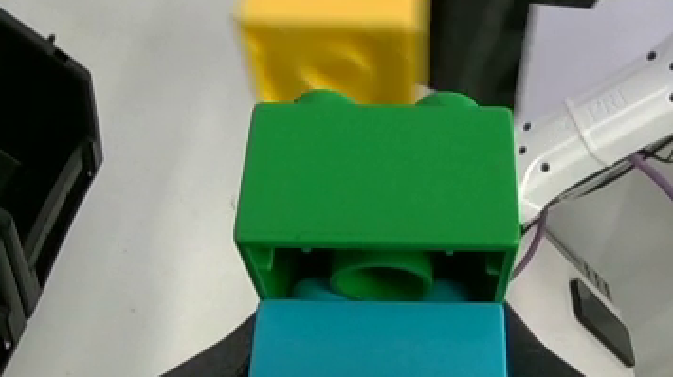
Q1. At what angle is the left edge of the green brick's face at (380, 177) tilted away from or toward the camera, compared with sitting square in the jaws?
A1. 2 degrees toward the camera

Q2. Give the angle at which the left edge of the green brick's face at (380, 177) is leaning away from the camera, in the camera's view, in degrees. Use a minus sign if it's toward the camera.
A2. 1

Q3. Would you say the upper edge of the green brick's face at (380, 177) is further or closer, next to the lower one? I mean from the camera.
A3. further

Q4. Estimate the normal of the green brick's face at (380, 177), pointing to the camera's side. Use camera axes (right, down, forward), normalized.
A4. (-0.07, -0.45, -0.89)

